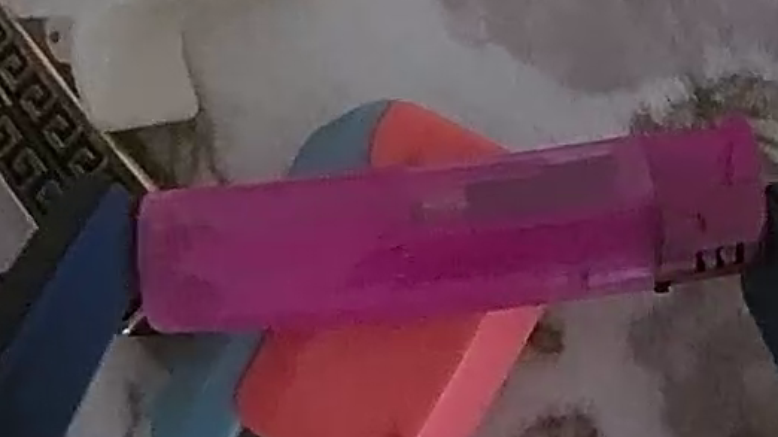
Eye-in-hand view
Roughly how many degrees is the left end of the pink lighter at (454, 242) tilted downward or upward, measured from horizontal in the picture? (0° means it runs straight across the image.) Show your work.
Ends: left (138, 270); right (767, 190)
Result: Downward by 7°

